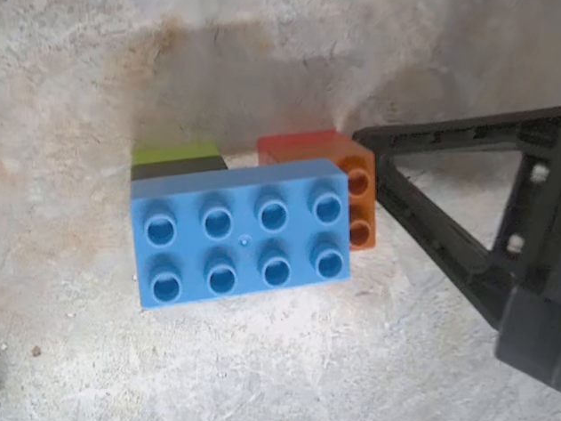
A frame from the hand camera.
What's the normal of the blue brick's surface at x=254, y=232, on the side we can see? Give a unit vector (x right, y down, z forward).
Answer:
[0.20, 0.30, -0.93]
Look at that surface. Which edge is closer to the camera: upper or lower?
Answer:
The upper edge
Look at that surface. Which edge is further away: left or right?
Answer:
The right edge
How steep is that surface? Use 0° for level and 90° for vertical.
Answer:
2°
